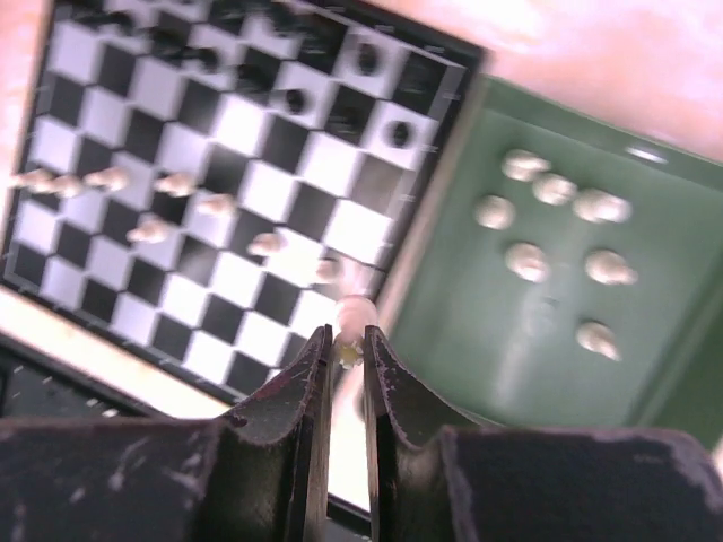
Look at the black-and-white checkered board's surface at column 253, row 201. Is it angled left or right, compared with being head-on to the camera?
Left
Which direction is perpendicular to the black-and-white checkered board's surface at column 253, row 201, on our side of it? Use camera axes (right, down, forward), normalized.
[-0.19, 0.19, -0.96]
